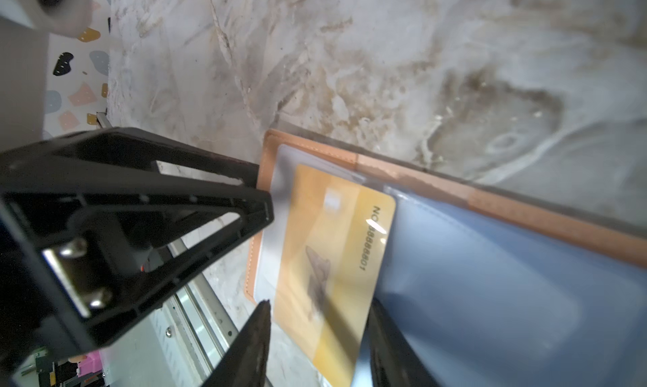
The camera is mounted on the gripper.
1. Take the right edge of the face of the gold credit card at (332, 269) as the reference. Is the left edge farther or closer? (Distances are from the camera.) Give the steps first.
Normal (right, down, forward): [-0.63, 0.07, -0.78]
Result: farther
